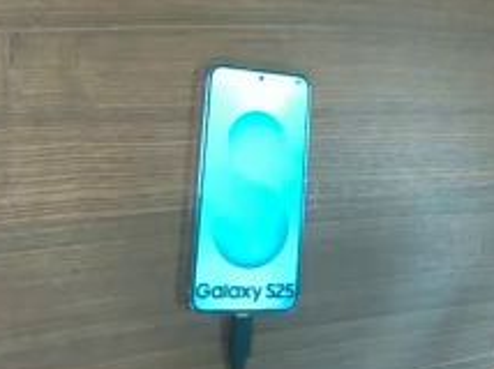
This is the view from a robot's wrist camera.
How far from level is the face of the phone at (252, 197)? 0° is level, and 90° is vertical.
1 degree
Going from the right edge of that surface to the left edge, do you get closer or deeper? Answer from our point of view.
closer
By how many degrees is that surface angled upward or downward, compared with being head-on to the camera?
3 degrees down
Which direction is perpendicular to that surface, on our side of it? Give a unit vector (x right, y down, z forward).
x=0.40, y=0.04, z=-0.92
